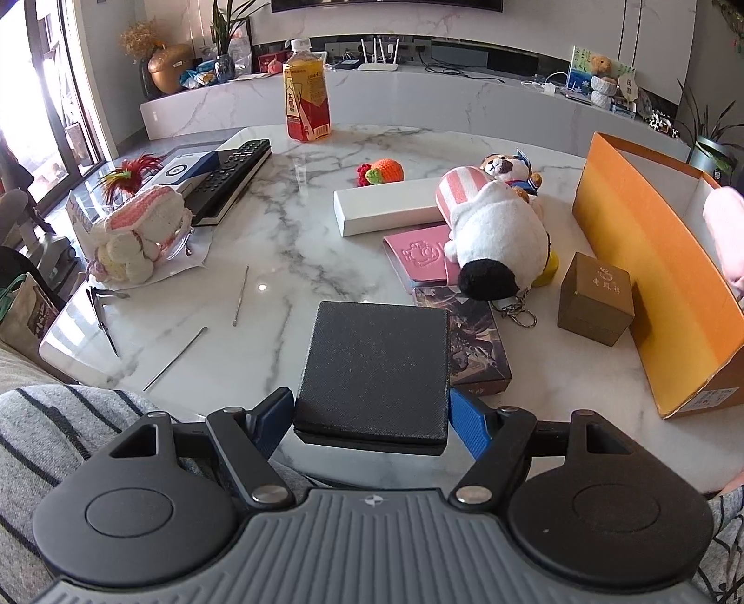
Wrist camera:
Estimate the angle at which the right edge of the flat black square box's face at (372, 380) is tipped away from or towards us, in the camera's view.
3° towards
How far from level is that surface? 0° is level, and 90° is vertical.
5°
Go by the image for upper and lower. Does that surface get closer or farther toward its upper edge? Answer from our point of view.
Farther
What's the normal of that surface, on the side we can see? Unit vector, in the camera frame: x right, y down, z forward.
(-0.04, -0.60, -0.80)
